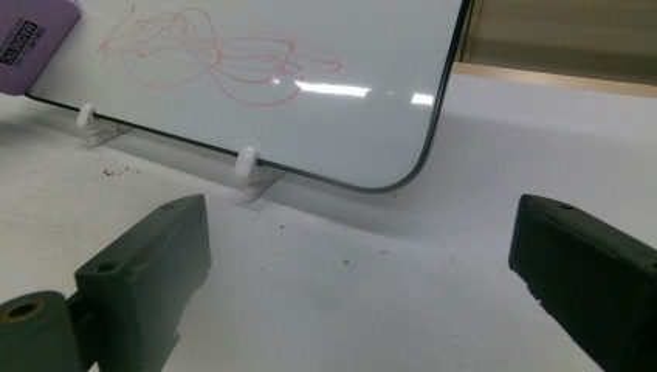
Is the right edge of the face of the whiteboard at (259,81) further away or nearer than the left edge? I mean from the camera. nearer
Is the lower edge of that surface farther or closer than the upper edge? closer
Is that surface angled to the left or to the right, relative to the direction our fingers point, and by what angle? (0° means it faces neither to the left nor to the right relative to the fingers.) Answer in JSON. {"direction": "left", "degrees": 23}
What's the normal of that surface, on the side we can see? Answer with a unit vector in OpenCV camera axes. [-0.36, -0.07, -0.93]
